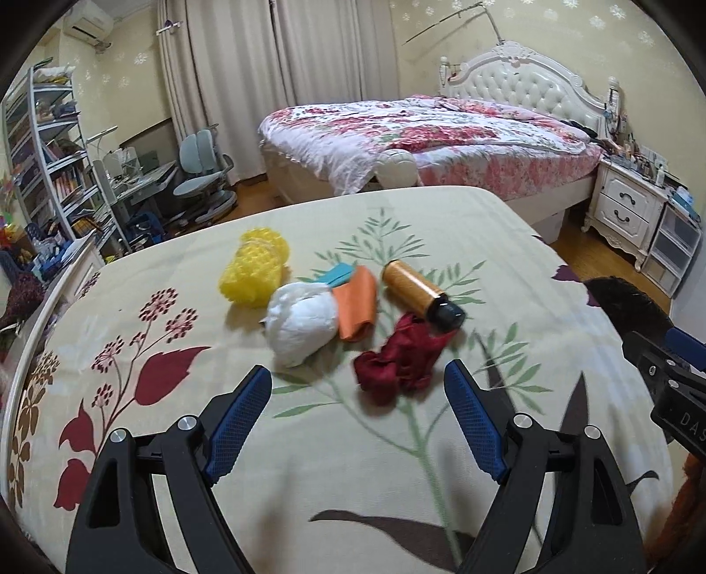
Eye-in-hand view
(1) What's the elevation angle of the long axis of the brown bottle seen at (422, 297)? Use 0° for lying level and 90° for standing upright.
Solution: 4°
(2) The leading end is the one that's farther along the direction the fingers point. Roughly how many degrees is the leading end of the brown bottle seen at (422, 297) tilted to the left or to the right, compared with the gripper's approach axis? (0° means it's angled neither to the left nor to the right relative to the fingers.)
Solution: 37° left
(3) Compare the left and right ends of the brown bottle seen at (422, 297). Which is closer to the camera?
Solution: Right
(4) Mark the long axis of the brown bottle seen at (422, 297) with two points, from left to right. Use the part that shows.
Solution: (385, 266) and (458, 328)
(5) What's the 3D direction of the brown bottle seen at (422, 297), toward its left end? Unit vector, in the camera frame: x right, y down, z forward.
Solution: (-0.56, -0.56, 0.61)
